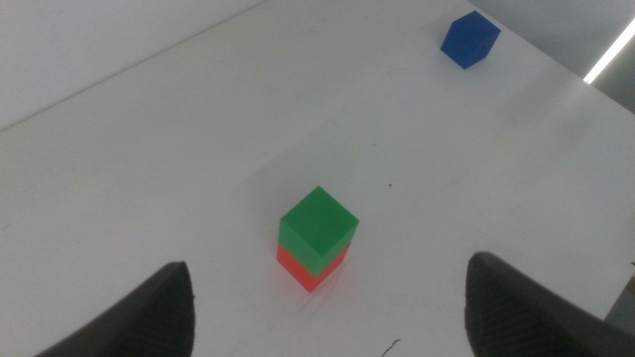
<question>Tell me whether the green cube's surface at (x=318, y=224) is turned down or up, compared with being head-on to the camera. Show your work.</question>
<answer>Normal (right, down, forward): x=0.10, y=-0.40, z=-0.91
Result: up</answer>
